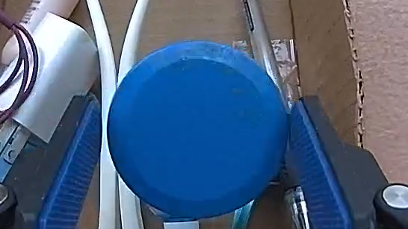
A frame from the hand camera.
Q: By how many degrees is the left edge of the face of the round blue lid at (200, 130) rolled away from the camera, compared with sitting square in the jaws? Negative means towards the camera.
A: 2
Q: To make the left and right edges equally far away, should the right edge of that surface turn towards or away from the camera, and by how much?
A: Turn it 1° away from the camera.
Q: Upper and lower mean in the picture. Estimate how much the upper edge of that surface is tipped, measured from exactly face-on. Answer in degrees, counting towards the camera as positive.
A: 7
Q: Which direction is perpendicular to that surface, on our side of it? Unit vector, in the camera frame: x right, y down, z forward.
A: x=-0.01, y=0.08, z=-1.00
